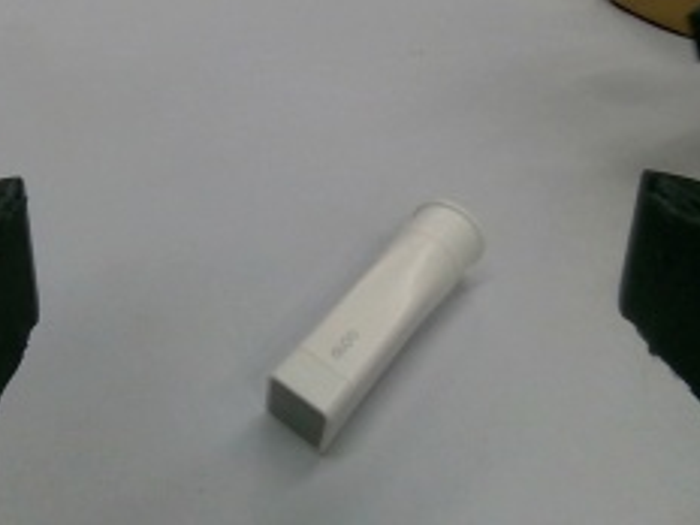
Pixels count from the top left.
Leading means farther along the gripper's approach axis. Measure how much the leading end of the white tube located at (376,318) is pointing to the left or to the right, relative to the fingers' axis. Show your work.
Ends: upper (468,213); lower (283,424)
Axis, lower to upper (right, down, forward): (0.56, -0.55, 0.62)
Fingers: (-0.12, -0.44, 0.89)
Result: 41° right
